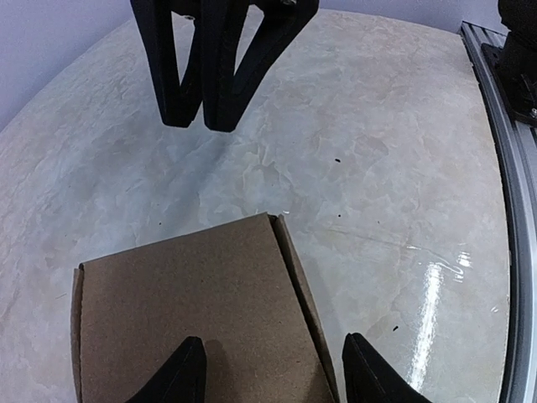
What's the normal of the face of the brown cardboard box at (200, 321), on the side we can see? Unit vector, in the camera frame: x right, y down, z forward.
[-0.14, -0.61, -0.78]

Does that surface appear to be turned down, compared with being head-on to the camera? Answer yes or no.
No

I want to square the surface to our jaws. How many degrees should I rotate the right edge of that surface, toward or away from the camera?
Turn it 7° away from the camera

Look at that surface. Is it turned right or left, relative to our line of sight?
Left

